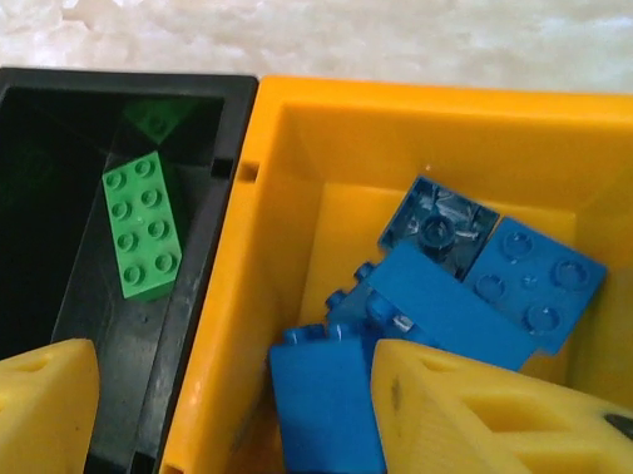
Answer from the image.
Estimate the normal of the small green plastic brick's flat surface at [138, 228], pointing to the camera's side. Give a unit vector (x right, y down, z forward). x=-0.17, y=-0.21, z=-0.96
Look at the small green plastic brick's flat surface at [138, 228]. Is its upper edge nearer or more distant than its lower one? more distant
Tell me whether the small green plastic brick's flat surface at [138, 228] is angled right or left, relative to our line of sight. left
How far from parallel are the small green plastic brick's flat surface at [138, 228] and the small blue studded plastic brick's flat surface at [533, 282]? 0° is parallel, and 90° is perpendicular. 10 deg
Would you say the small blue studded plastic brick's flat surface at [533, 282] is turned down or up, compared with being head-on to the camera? up
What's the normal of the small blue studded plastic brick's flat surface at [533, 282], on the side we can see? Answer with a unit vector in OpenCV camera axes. x=-0.14, y=-0.37, z=-0.92
